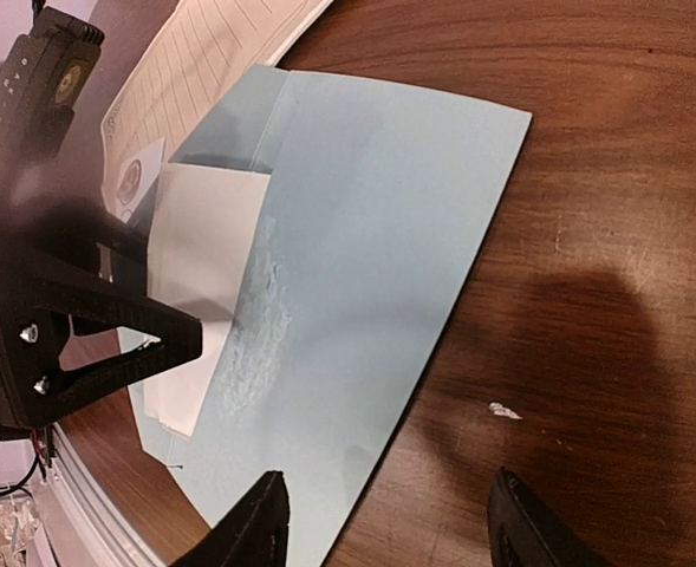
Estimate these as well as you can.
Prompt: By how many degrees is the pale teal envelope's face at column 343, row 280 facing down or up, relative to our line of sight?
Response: 5 degrees up.

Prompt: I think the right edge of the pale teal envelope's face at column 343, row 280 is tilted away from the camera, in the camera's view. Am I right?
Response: Nope.

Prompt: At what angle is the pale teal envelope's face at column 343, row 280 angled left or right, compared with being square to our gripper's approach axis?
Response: 32 degrees left.

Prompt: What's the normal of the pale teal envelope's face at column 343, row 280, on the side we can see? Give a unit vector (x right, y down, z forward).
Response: x=-0.56, y=-0.07, z=-0.83

